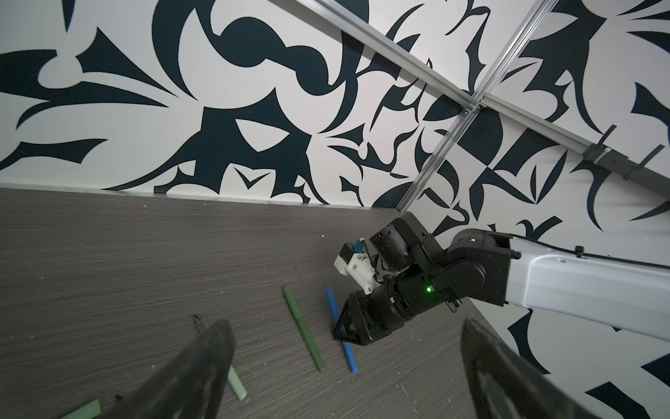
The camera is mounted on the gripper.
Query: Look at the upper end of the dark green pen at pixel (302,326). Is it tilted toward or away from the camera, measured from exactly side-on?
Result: Away from the camera
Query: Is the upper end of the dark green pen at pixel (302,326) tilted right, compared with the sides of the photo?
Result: No
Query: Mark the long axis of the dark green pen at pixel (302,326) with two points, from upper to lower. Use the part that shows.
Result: (285,286) and (322,370)
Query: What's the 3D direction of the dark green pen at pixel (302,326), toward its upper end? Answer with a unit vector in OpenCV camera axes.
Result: [-0.51, -0.69, 0.51]
